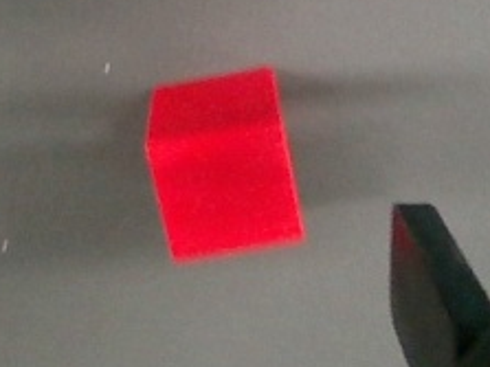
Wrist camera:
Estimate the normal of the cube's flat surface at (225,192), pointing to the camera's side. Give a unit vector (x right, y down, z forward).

x=0.05, y=0.45, z=-0.89

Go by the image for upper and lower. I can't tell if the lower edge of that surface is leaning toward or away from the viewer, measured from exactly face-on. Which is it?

Away.

